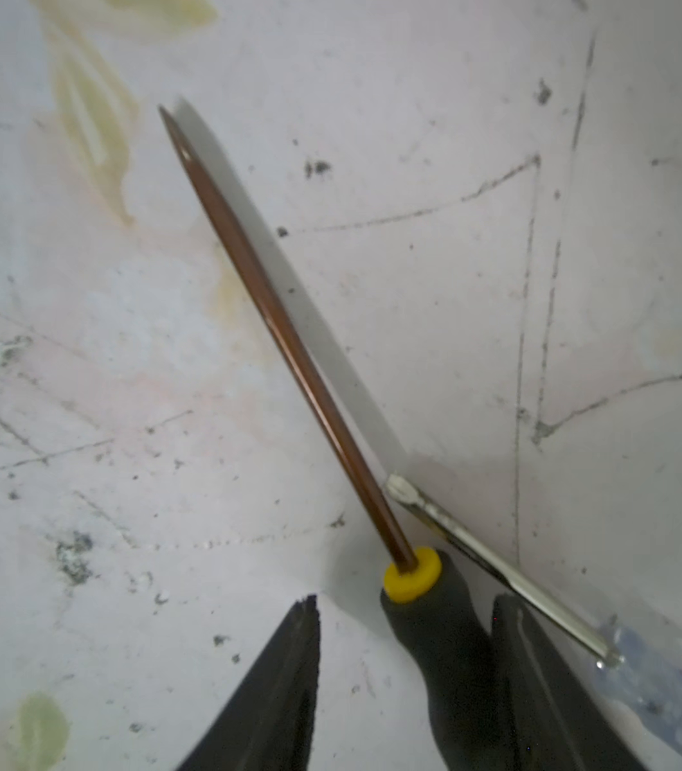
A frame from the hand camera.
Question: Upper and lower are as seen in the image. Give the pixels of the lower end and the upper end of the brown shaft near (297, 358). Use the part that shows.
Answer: (412, 571) and (162, 106)

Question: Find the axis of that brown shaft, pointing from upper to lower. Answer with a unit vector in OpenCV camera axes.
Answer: (0.48, 0.87, 0.13)

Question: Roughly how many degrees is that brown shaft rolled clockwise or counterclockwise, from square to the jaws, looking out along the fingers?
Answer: CCW by 29°

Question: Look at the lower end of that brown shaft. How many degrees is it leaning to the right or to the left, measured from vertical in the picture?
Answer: right by 28°

